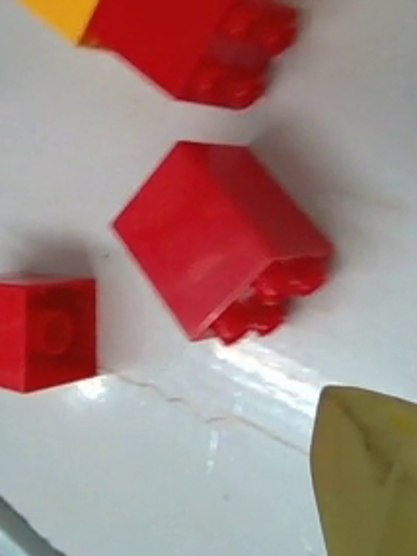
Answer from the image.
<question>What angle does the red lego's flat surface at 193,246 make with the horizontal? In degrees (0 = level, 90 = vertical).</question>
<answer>1°.</answer>
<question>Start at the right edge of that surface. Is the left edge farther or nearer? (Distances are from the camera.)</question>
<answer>Farther.</answer>
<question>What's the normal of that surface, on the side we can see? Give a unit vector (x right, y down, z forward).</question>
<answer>(-0.57, 0.08, -0.81)</answer>
